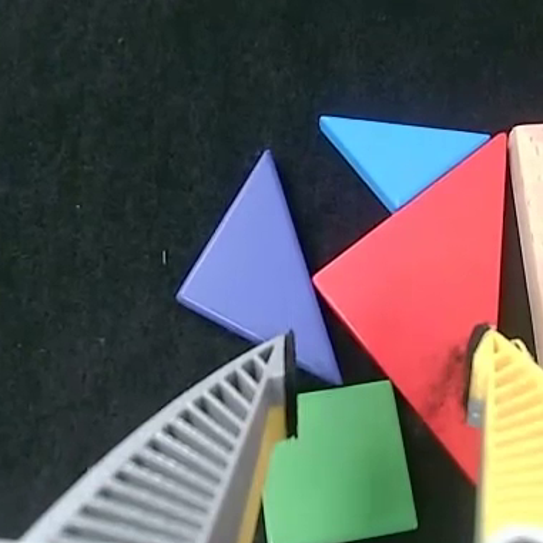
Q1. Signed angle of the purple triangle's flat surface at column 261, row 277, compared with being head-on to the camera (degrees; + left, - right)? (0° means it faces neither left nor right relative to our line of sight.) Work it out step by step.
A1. Normal (right, down, forward): x=-0.06, y=-0.23, z=-0.97
Result: 4

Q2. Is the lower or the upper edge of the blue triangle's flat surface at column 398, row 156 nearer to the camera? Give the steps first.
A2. Normal (right, down, forward): x=-0.06, y=-0.20, z=-0.98
Result: Lower.

